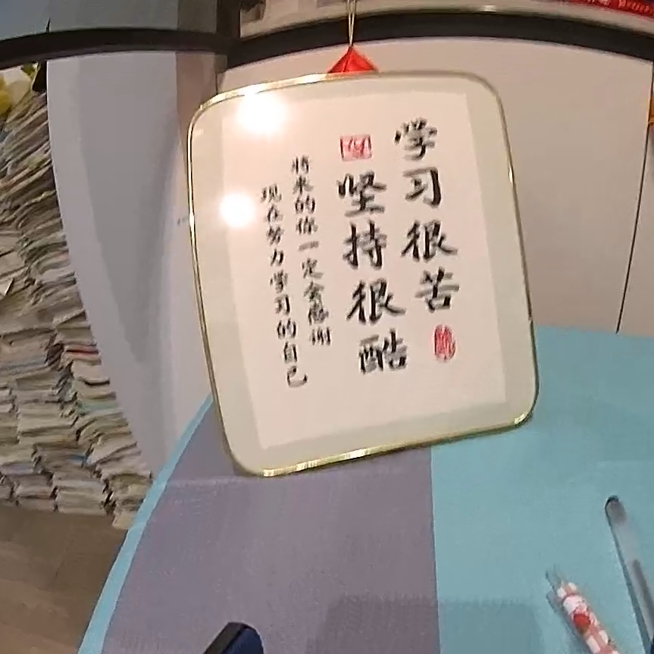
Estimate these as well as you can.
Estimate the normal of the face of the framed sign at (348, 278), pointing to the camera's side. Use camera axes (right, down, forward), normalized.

x=0.01, y=-0.05, z=-1.00

